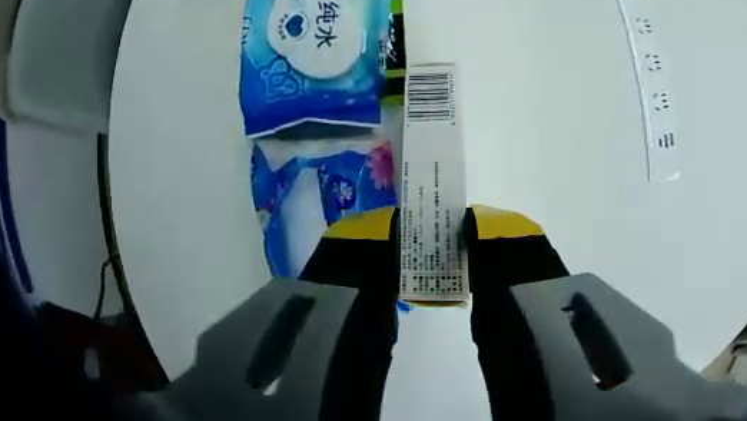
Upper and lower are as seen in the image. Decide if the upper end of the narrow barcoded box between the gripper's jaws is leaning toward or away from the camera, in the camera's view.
Away from the camera.
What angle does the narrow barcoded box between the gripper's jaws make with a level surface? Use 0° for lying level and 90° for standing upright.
17 degrees.
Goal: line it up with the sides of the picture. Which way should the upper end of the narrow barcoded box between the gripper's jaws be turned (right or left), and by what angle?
Turn it 2 degrees left.
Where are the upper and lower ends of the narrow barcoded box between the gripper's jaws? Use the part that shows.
(438, 63) and (431, 306)
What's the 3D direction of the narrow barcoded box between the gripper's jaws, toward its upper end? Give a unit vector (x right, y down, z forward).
x=0.09, y=-0.99, z=0.11
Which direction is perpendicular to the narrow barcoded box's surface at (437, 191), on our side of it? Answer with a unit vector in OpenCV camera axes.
x=-0.18, y=-0.13, z=-0.98
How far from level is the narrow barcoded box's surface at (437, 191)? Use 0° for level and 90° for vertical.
18 degrees.
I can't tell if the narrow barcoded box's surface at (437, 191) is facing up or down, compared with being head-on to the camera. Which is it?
Up.
